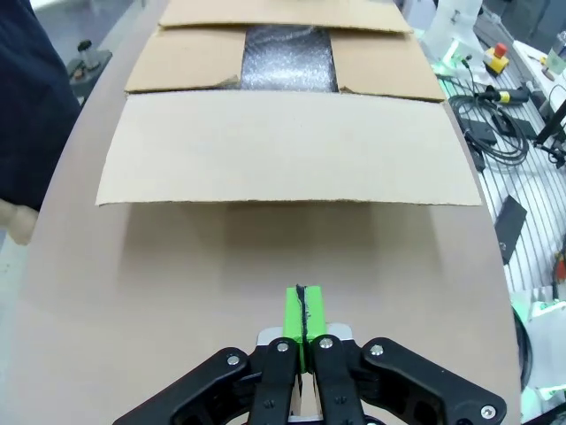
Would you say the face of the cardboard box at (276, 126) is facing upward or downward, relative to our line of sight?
Up.
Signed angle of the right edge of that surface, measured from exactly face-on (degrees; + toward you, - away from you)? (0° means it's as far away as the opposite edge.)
-3
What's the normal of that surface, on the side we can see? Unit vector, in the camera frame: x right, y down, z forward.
(0.06, -0.47, -0.88)
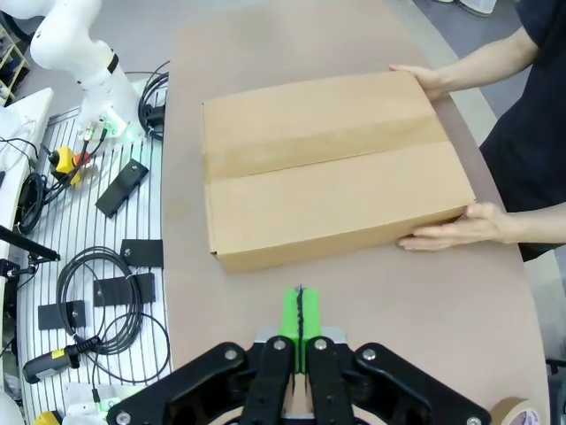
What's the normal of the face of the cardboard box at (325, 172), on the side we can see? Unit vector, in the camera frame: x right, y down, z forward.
(-0.06, -0.41, -0.91)
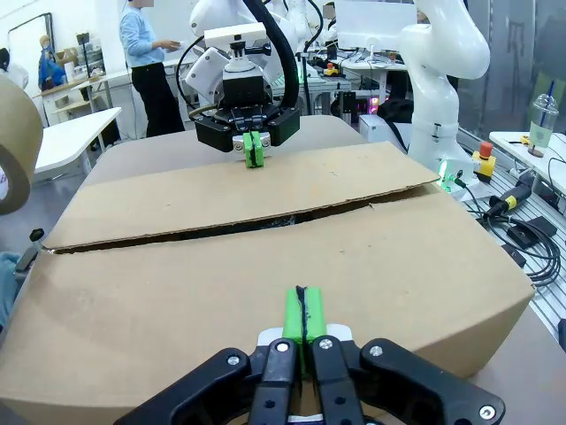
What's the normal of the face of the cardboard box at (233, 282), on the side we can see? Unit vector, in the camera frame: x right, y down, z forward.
(-0.05, -0.82, -0.57)
